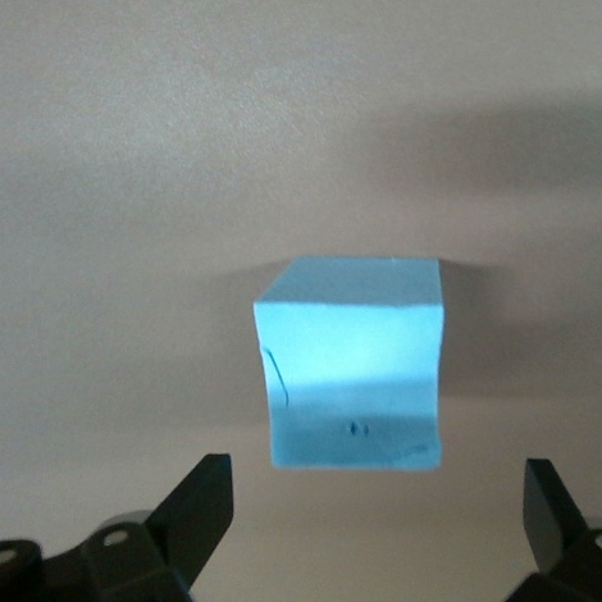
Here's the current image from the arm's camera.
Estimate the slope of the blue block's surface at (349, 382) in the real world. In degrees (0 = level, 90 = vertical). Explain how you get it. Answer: Normal (right, down, forward): [-0.22, 0.27, -0.94]
Up: [-0.22, 0.31, -0.92]
Result: 2 degrees
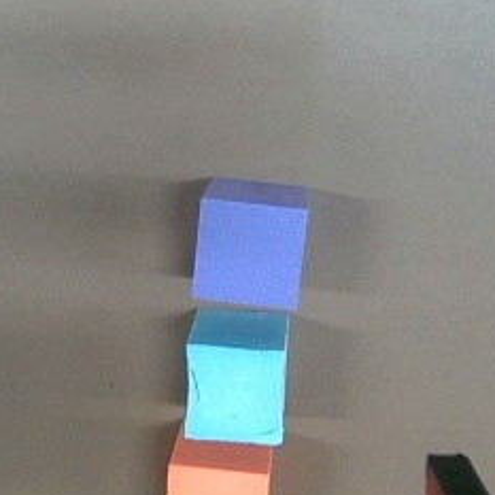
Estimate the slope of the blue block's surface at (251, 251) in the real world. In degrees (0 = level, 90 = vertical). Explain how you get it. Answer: Normal (right, down, forward): [-0.10, 0.28, -0.95]
Up: [-0.08, 0.30, -0.95]
Result: 1 degree
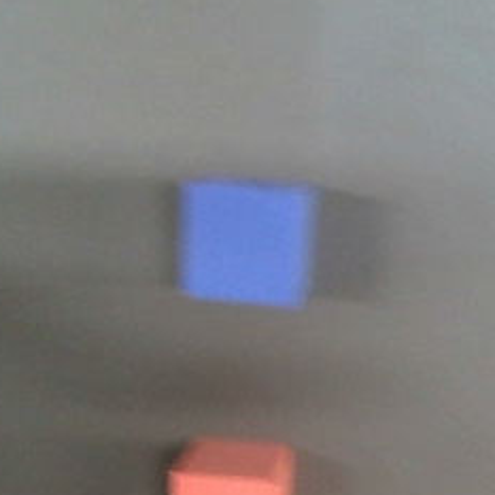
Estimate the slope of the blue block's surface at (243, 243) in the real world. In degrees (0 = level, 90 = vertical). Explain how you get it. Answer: Normal (right, down, forward): [-0.21, 0.15, -0.97]
Up: [-0.20, 0.16, -0.97]
Result: 0 degrees
